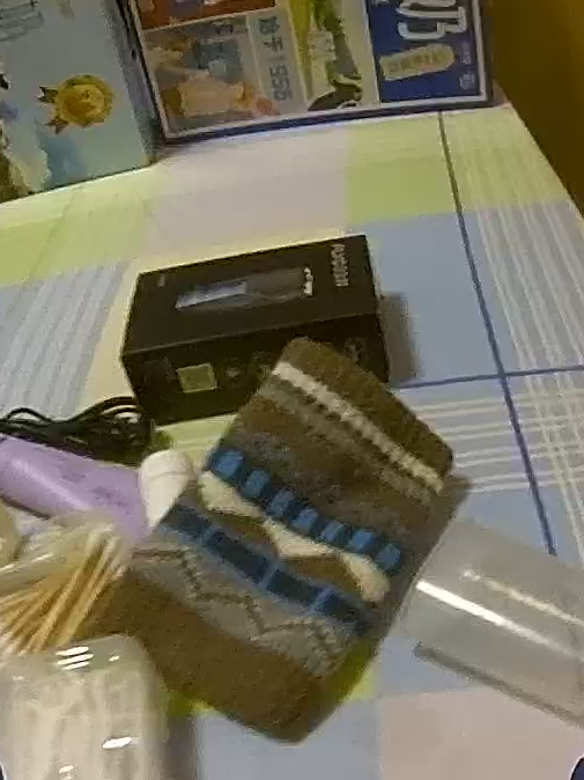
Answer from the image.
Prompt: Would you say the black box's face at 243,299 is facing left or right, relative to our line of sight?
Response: Left.

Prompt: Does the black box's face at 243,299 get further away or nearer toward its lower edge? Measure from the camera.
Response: Nearer.

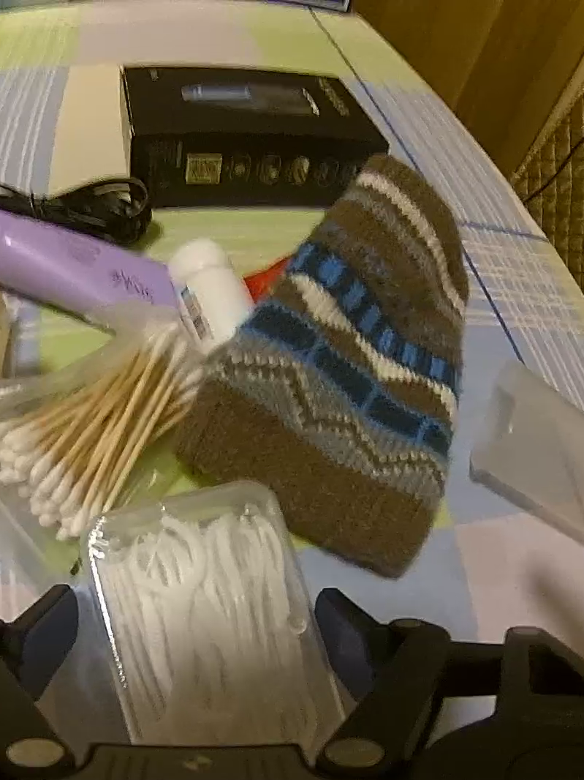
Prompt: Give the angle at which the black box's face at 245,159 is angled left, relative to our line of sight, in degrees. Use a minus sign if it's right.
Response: -16

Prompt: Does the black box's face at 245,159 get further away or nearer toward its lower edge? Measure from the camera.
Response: Further away.

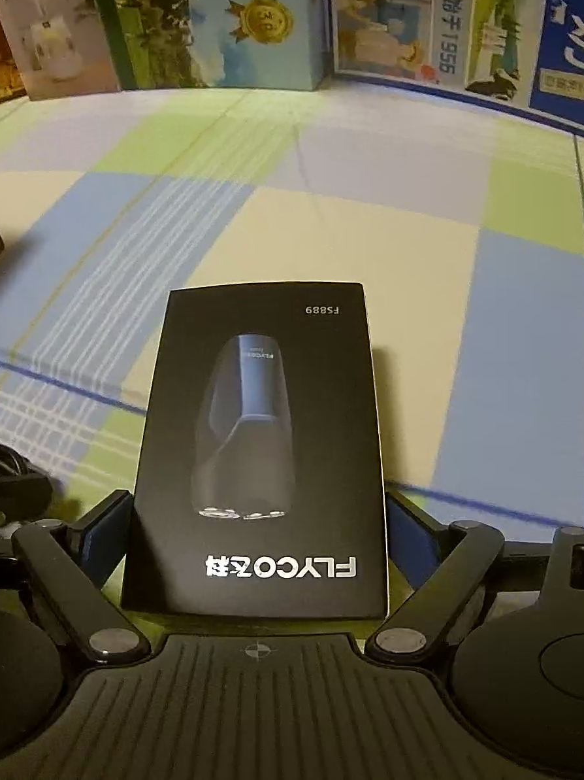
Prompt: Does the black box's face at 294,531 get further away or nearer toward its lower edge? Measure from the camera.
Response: Nearer.

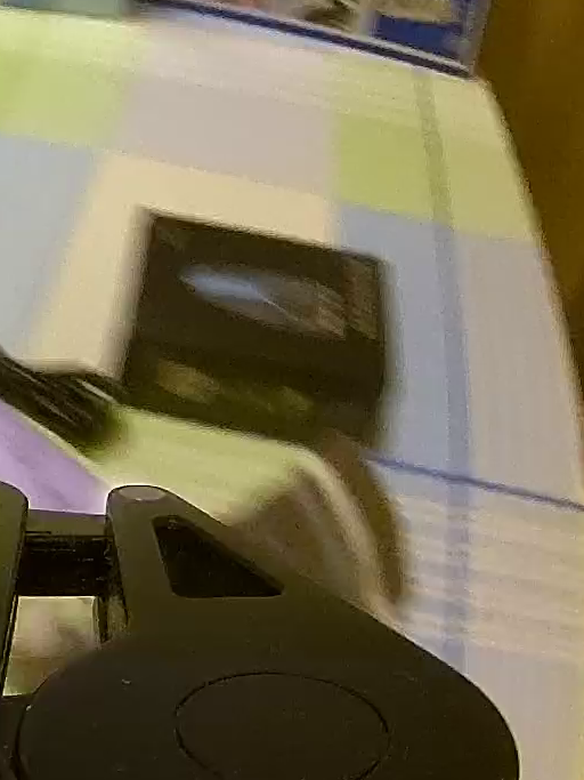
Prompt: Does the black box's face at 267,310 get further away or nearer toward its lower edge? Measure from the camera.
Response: Nearer.

